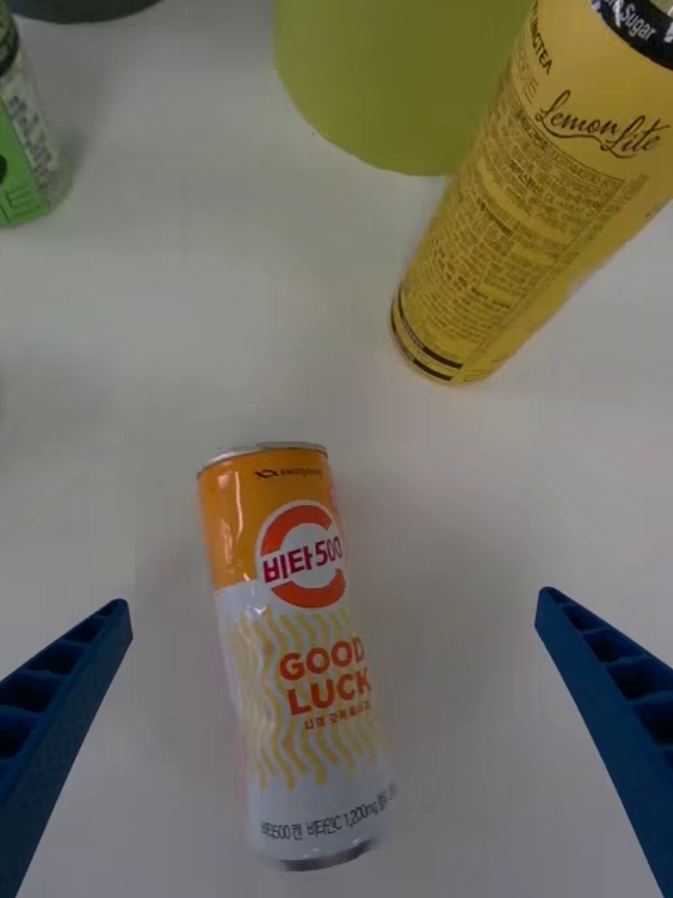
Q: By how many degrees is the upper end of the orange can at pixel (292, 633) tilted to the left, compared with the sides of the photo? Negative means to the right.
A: 9
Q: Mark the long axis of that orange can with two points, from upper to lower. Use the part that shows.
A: (261, 443) and (329, 866)
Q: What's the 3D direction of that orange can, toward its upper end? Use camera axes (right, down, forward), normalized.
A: (-0.18, -0.95, 0.25)
